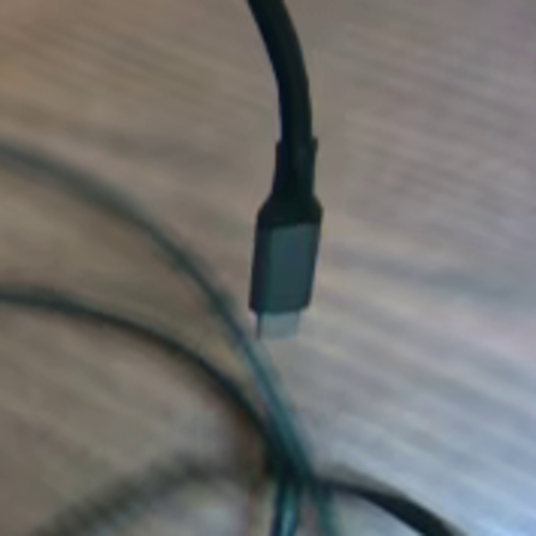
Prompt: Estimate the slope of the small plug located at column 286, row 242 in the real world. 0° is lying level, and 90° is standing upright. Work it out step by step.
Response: Ends: upper column 298, row 143; lower column 274, row 338
Axis, lower to upper (right, down, forward): x=0.09, y=-0.96, z=0.26
Up: x=0.09, y=-0.26, z=-0.96
Result: 0°

